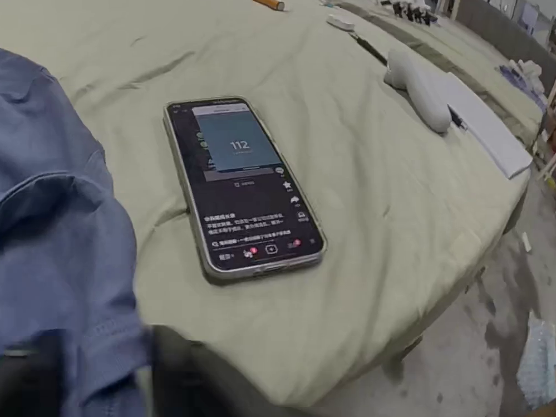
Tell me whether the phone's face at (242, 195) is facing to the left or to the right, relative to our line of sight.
Right
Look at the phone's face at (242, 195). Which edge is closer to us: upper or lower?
Lower
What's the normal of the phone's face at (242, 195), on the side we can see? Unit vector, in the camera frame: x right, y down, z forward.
(0.30, -0.61, -0.73)
